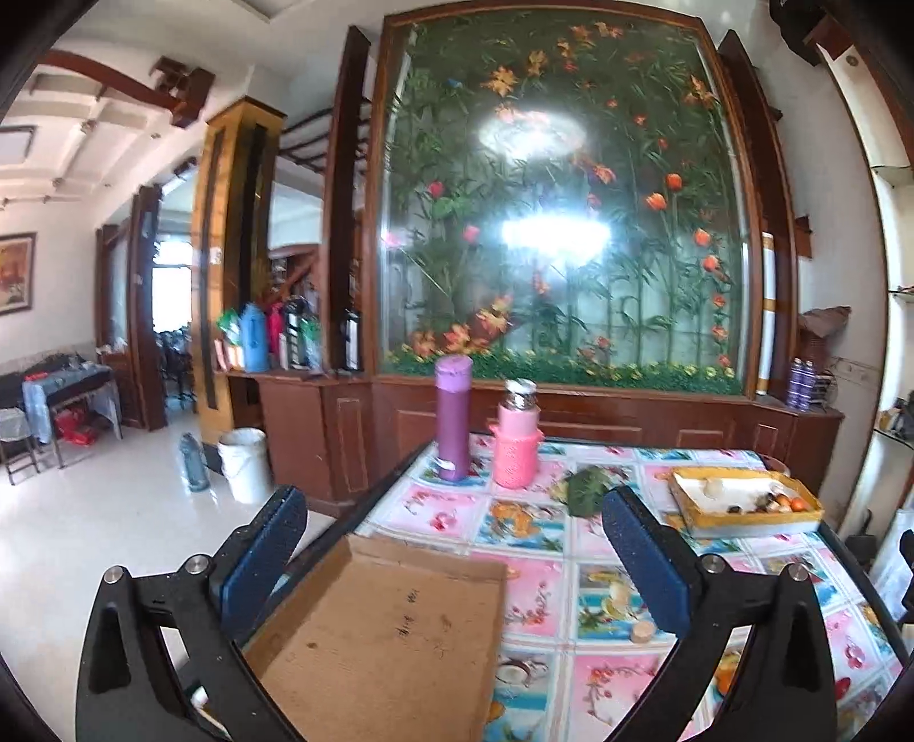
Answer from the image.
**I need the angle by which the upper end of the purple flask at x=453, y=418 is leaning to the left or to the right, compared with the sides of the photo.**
1° right

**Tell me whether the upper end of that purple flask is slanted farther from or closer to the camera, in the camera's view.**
closer

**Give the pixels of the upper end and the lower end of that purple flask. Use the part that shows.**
x=454, y=355 and x=452, y=480

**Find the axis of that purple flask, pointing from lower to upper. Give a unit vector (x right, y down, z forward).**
(0.02, -0.98, -0.19)

